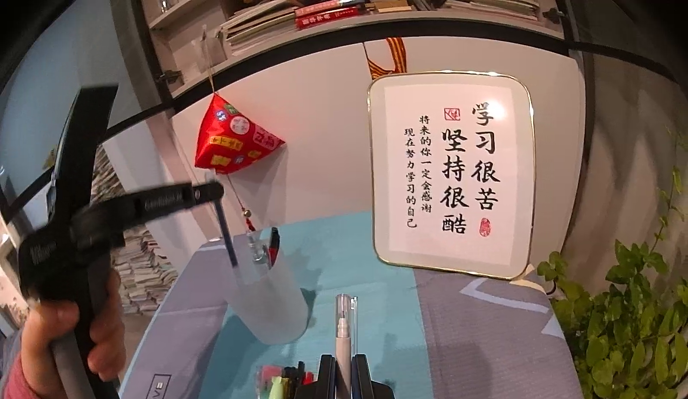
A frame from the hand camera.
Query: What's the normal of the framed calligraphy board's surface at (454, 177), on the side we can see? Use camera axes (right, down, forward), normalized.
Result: [-0.45, 0.06, -0.89]
